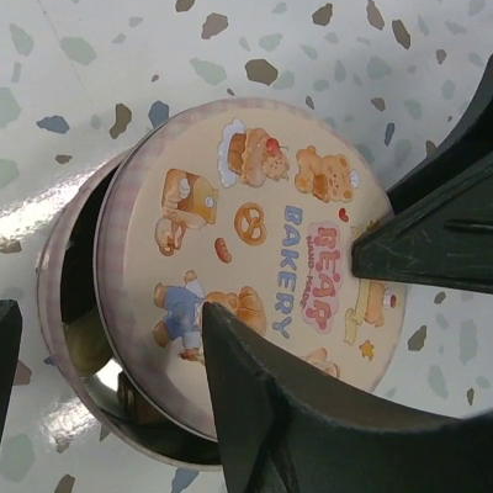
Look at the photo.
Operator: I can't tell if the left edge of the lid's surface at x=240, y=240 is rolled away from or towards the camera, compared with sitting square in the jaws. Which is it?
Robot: Towards the camera
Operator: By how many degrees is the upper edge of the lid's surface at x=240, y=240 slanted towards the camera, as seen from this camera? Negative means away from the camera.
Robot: -9
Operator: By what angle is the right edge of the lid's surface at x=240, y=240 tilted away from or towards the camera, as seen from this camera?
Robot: 35° away from the camera
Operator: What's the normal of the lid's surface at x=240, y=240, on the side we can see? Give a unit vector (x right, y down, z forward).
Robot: (0.58, -0.12, -0.81)
